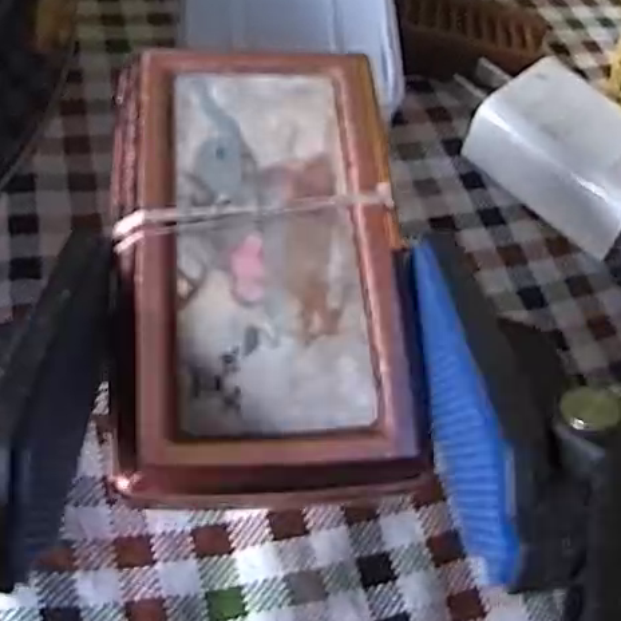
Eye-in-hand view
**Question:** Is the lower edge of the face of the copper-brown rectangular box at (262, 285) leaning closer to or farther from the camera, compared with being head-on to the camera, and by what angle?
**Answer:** 22° closer

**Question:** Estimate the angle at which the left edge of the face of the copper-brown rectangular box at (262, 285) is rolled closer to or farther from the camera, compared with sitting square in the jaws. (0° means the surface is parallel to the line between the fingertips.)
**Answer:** 7° closer

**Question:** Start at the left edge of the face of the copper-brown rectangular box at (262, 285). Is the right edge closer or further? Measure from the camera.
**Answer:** further

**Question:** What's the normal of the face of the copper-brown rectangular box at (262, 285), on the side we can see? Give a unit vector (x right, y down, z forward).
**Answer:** x=0.19, y=-0.34, z=-0.92

